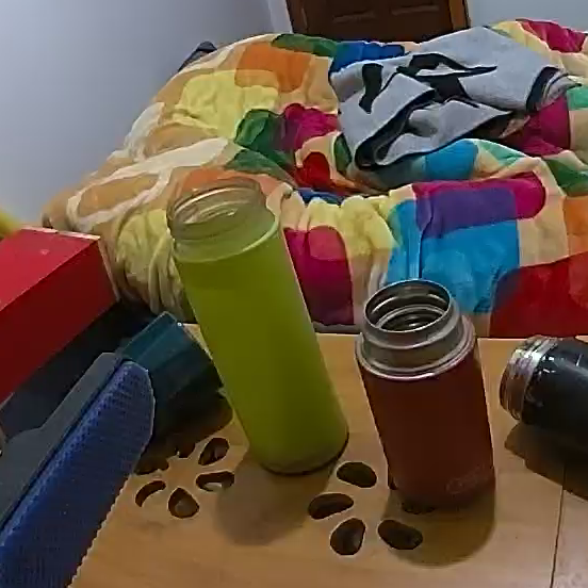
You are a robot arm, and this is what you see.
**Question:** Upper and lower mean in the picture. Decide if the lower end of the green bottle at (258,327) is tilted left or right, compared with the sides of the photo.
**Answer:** Right.

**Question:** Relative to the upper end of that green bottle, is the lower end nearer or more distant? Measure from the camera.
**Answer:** More distant.

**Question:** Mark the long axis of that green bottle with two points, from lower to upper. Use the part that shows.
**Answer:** (316,468) and (207,184)

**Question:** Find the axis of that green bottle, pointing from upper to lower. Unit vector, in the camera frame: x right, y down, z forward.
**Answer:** (0.27, 0.82, 0.50)

